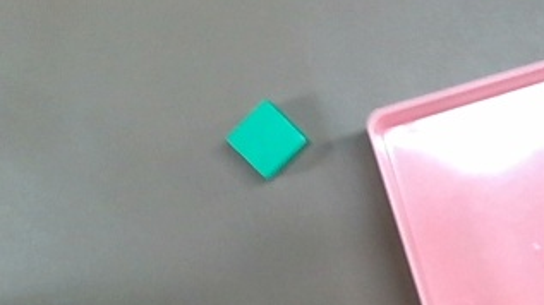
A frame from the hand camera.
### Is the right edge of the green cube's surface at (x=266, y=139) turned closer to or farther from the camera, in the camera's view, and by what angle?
10 deg closer to the camera.

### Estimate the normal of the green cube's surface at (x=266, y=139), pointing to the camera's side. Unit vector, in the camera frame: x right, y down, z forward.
[-0.17, 0.02, -0.99]

